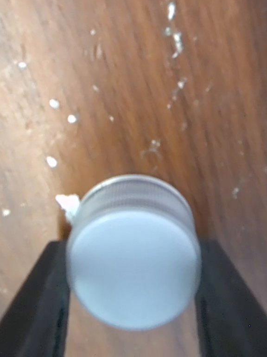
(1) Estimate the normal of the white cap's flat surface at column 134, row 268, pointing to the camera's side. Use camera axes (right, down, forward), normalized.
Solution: x=-0.01, y=0.45, z=-0.90
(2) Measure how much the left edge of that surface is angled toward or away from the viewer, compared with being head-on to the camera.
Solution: 1 deg away
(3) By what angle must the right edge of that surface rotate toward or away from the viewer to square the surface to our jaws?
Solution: turn it 3 deg away from the viewer
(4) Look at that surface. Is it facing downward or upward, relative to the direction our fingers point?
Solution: up
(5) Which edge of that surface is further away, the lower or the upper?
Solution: lower
